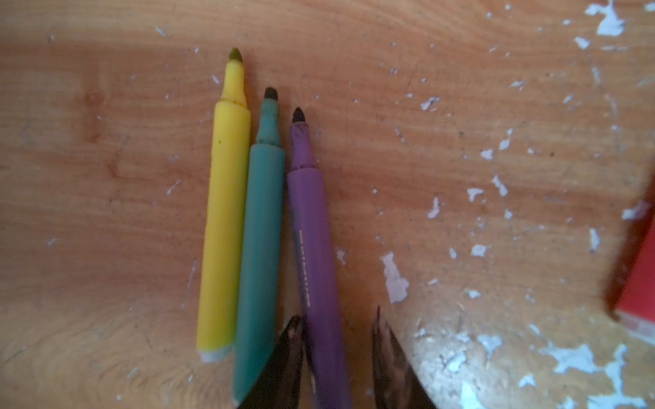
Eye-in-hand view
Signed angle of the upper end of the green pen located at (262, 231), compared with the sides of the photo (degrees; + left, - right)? -3
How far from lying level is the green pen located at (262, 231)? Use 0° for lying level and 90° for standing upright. 0 deg
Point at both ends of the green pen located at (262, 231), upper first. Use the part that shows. (270, 87) and (252, 402)
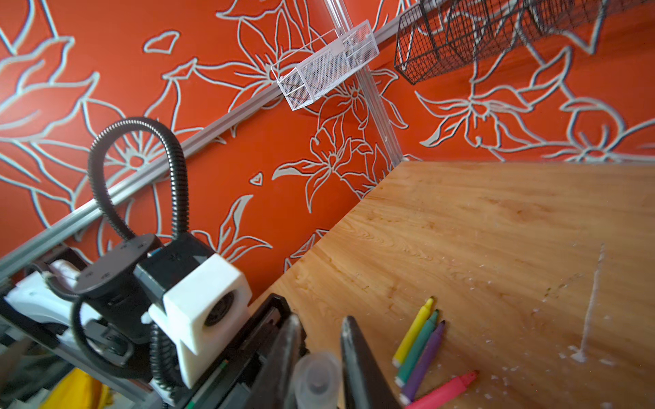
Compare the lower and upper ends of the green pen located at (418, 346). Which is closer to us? lower
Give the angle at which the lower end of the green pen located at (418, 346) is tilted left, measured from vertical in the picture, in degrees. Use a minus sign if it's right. 28
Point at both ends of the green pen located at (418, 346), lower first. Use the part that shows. (397, 385) and (438, 310)
